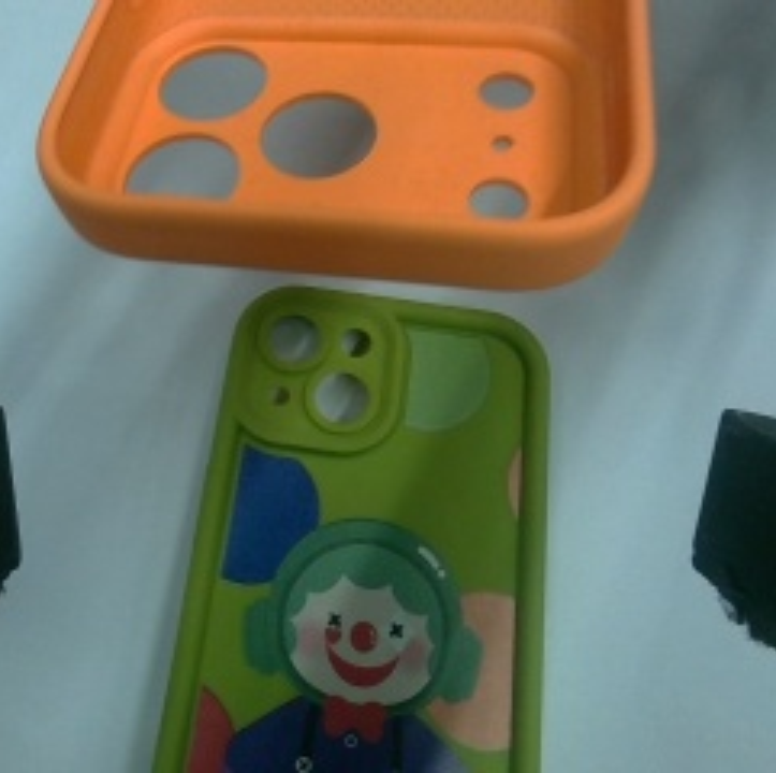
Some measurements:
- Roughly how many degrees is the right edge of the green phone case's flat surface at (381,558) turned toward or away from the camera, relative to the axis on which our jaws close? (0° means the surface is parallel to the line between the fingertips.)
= 0°.
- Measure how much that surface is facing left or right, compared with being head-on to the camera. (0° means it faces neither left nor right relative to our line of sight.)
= Right by 7°.
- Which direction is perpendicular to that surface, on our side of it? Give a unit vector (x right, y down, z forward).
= [0.13, -0.33, -0.94]
